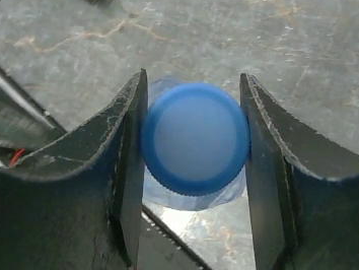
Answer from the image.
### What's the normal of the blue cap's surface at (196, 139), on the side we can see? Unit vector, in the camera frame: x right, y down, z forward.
x=-0.04, y=-0.10, z=-0.99

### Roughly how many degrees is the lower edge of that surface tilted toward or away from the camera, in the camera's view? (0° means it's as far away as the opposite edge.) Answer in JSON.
{"direction": "toward", "degrees": 5}

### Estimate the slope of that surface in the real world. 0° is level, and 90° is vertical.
18°

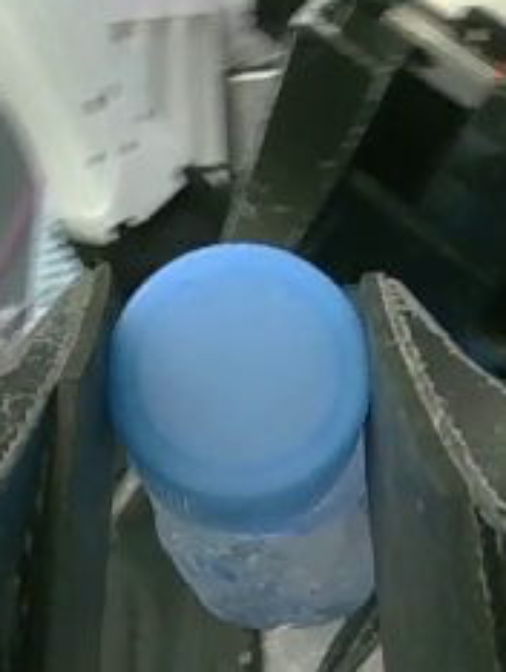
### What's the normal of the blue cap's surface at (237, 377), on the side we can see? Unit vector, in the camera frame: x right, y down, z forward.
x=0.00, y=-0.39, z=-0.92

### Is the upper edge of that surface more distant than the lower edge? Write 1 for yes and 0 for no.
1

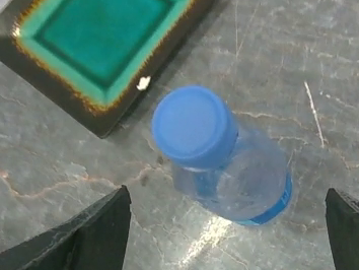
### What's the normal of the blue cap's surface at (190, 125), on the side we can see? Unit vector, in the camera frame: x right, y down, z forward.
x=-0.32, y=-0.25, z=-0.91

